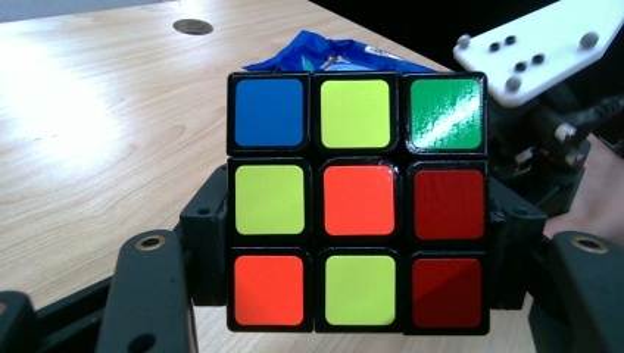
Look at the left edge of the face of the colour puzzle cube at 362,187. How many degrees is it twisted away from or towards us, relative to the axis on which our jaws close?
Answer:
Away by 4 degrees.
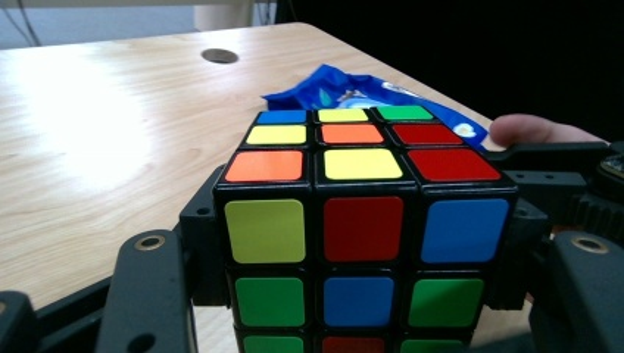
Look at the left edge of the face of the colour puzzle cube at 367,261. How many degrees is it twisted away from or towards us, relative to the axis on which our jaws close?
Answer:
Away by 2 degrees.
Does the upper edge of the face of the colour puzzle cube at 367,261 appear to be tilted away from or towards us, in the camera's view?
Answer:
Towards.
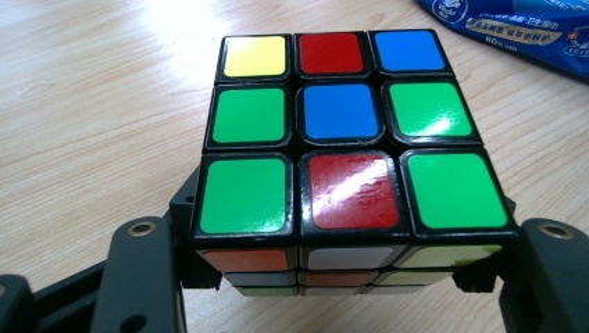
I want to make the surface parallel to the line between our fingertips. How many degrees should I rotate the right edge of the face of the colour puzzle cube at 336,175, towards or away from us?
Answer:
Turn it away from us by 2 degrees.
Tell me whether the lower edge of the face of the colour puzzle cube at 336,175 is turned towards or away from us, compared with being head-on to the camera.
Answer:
Towards.
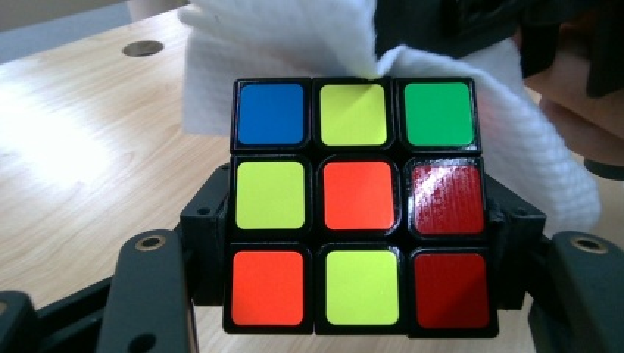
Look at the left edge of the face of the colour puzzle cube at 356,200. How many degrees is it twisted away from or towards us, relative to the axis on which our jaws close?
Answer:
Away by 3 degrees.
